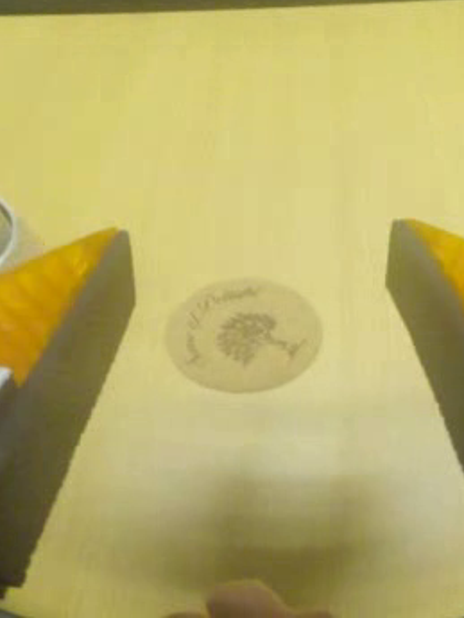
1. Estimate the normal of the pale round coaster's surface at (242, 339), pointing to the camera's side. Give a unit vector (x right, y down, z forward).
[-0.12, -0.41, -0.91]
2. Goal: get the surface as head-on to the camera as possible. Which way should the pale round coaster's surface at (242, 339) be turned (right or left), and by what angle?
turn it 6 degrees right
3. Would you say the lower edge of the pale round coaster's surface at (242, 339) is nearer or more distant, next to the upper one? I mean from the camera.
nearer
